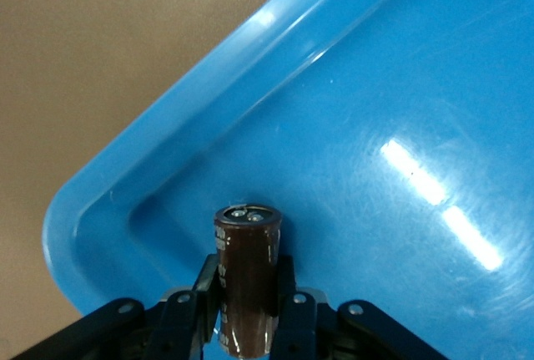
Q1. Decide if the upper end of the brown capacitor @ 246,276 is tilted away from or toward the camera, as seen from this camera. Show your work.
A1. Ends: upper 246,205; lower 247,358
Axis, lower to upper (right, down, forward): [0.01, -0.97, -0.23]
Result: Toward.

